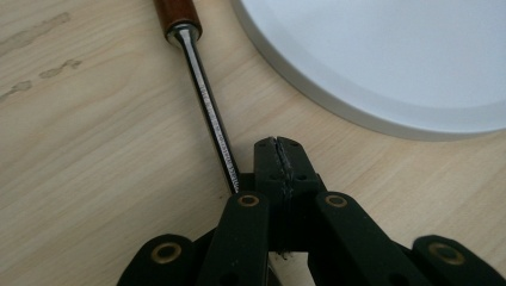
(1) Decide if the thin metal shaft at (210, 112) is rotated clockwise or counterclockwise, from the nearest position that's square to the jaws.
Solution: CCW.
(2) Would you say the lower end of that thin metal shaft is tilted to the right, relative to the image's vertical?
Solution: Yes.
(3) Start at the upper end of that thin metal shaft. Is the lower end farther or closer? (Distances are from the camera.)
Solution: Closer.
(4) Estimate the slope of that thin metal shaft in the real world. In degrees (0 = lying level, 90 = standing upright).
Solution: 4°.
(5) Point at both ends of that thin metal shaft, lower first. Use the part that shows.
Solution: (237, 192) and (181, 24)
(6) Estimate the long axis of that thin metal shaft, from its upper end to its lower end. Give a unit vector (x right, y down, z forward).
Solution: [0.33, 0.93, -0.14]
